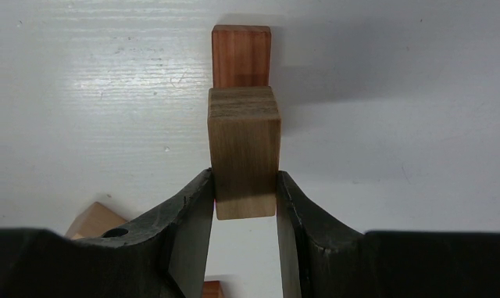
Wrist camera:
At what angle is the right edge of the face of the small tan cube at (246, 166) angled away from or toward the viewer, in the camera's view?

2 degrees away

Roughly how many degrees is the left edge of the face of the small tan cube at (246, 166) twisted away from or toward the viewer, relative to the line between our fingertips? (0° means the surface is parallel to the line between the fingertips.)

4 degrees toward

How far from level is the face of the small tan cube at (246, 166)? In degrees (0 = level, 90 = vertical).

2 degrees

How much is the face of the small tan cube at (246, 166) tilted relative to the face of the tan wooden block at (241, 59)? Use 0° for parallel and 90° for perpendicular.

3 degrees

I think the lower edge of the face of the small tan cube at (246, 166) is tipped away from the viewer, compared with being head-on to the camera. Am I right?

yep

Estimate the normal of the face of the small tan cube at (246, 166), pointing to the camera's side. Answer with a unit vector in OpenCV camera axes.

[0.04, 0.56, -0.83]

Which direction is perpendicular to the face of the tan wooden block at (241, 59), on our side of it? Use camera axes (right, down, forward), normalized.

[0.01, 0.52, -0.85]

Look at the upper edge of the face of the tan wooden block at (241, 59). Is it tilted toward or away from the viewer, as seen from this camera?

toward

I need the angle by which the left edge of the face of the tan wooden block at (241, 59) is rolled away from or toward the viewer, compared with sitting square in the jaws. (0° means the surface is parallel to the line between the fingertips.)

2 degrees toward

